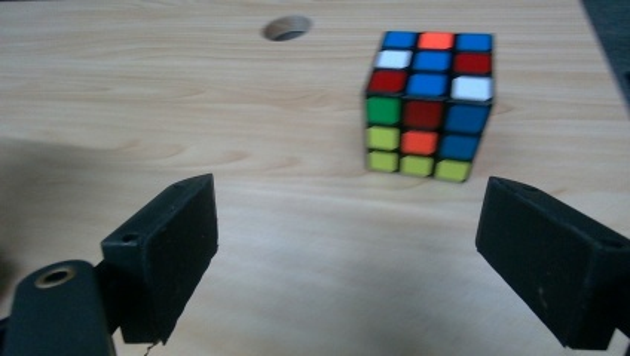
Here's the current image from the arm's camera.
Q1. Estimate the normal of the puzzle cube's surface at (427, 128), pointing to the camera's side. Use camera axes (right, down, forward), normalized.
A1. x=-0.31, y=0.77, z=-0.56

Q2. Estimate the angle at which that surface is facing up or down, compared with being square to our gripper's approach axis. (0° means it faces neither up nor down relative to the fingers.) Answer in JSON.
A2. {"direction": "down", "degrees": 36}

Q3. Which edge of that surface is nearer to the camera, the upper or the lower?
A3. upper

